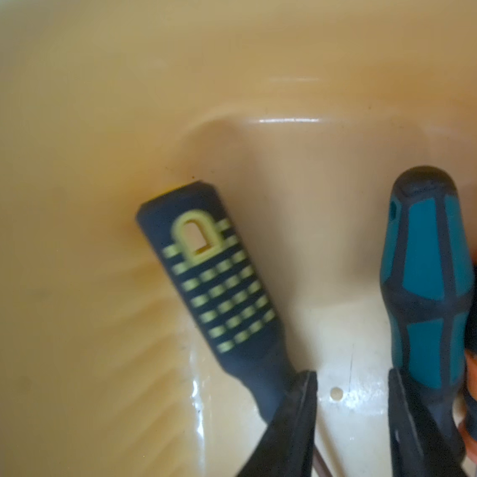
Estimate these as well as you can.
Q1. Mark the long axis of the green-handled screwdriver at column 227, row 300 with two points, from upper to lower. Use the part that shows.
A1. column 171, row 191 and column 284, row 409

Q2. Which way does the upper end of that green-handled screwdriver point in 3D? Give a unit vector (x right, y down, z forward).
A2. [-0.43, -0.89, -0.12]

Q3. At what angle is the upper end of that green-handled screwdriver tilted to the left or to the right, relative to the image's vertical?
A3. 27 degrees left

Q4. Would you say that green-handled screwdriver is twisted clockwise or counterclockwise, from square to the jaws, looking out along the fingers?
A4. CCW

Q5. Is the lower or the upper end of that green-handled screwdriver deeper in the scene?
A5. lower

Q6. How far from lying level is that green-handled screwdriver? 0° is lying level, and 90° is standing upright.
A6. 6 degrees

